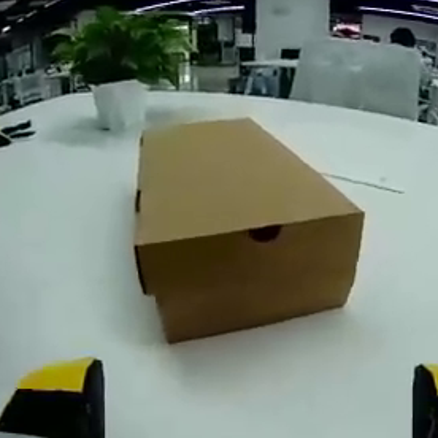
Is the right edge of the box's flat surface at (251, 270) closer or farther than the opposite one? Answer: Farther.
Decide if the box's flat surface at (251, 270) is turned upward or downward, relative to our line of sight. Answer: Downward.
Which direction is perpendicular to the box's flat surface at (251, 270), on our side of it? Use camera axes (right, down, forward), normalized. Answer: x=0.20, y=0.47, z=-0.86
